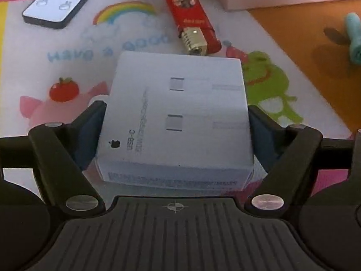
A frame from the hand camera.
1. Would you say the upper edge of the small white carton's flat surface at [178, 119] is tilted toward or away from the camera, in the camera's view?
away
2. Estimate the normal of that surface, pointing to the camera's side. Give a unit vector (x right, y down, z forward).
[0.02, -0.53, -0.85]
